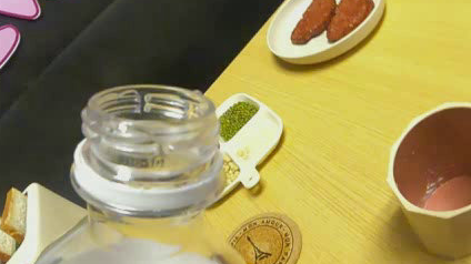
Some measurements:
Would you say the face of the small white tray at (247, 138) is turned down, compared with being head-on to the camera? no
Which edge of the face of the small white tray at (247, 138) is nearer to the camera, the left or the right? the right edge
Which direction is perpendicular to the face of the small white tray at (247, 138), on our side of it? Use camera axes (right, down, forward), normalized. [-0.54, -0.60, -0.59]
